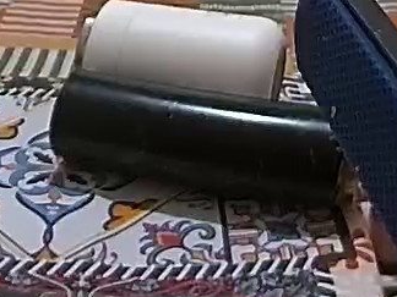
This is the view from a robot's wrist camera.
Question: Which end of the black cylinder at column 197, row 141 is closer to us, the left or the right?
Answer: the right end

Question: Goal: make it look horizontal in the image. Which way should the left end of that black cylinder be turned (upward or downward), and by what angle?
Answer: turn it 11° downward

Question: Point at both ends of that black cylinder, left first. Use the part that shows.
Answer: column 53, row 108 and column 342, row 166

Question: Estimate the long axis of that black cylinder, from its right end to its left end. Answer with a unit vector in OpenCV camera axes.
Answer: x=-0.95, y=-0.23, z=0.19

